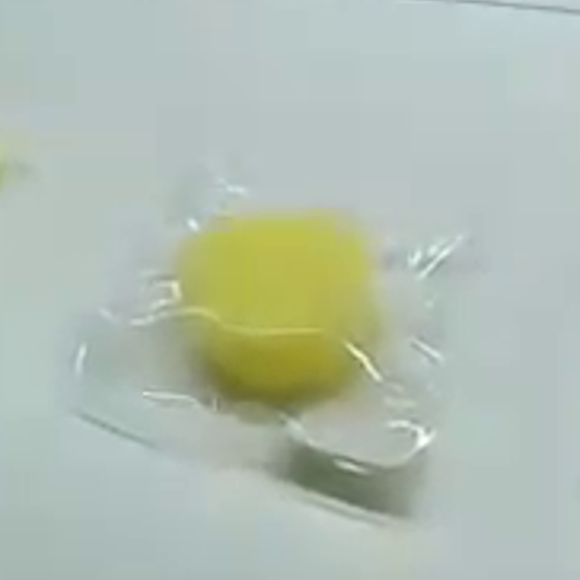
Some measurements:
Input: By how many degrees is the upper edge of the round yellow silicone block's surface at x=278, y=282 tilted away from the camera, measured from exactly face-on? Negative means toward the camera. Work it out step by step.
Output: Normal (right, down, forward): (-0.11, -0.61, -0.78)
Result: 39
